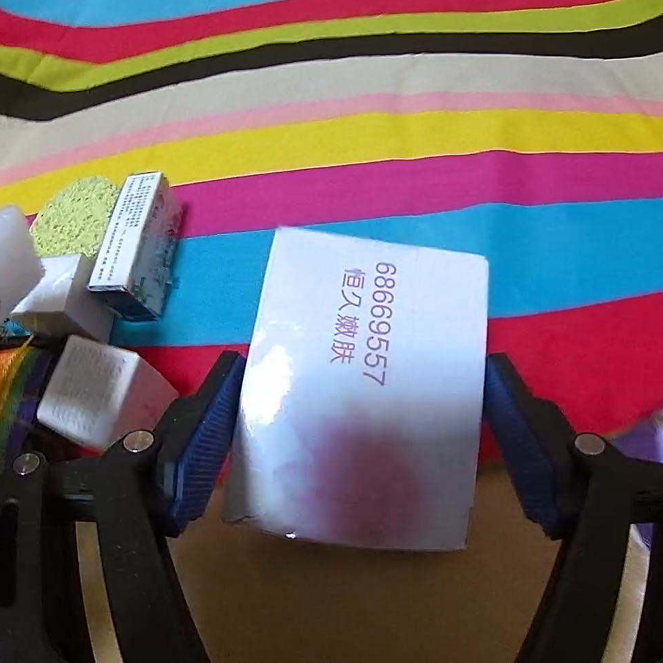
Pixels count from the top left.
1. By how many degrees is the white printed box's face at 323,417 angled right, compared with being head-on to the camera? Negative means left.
-4
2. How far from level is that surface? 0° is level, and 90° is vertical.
13°.
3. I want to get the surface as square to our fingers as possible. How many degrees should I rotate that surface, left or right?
Turn it left by 1°.
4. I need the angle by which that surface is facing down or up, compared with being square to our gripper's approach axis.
Up by 38°.
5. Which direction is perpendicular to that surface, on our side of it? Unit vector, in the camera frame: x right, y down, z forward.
[-0.05, -0.19, -0.98]
